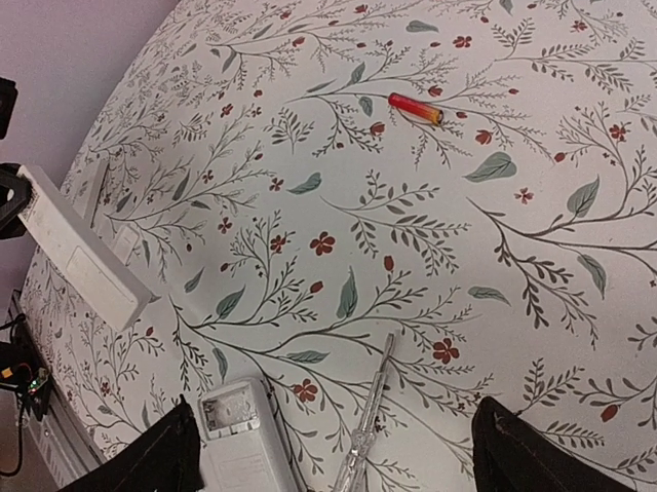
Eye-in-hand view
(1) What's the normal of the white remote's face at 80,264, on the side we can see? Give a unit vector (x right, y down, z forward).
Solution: (-0.02, 0.13, -0.99)
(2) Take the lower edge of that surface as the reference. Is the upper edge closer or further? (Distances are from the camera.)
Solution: closer
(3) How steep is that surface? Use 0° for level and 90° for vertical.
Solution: 35°
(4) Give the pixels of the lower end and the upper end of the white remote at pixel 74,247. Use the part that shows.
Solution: 135,321 and 20,166
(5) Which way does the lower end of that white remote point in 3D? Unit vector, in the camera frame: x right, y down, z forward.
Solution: (0.70, 0.71, 0.07)
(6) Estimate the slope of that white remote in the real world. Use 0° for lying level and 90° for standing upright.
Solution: 35°
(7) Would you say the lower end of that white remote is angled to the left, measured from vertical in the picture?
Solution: nope
